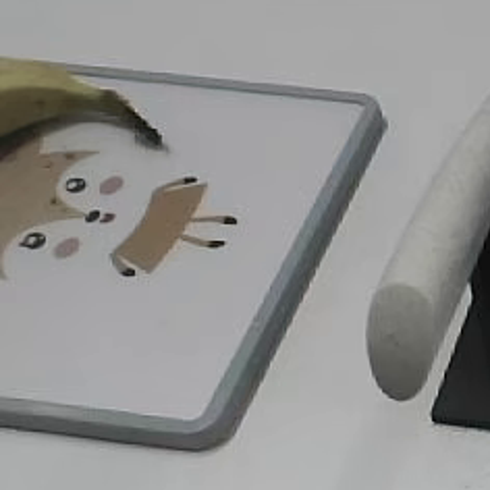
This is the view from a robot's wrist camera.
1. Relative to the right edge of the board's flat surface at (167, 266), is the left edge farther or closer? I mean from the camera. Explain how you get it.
Normal (right, down, forward): (-0.28, -0.70, -0.66)
Result: farther
